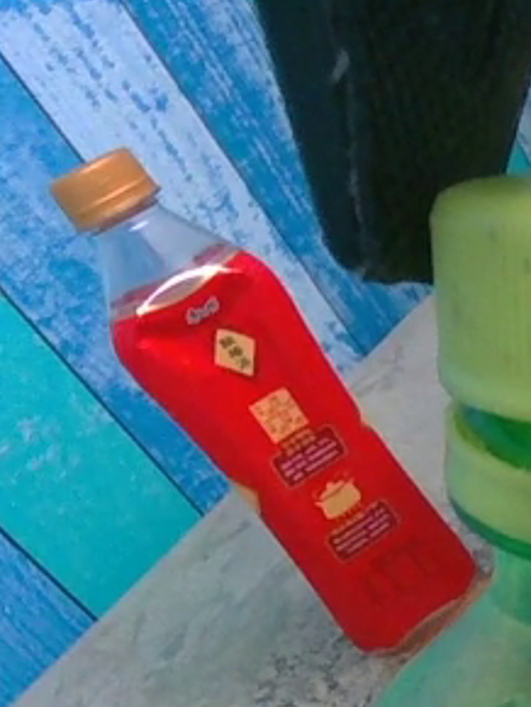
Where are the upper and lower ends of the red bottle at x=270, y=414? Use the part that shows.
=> x=88, y=163 and x=429, y=630
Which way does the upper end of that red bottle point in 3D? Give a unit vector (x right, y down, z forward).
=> [-0.54, -0.83, -0.17]
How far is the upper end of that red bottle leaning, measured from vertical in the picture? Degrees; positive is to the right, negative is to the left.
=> -36
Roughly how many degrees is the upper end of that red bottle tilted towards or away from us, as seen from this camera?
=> Towards us by 14 deg
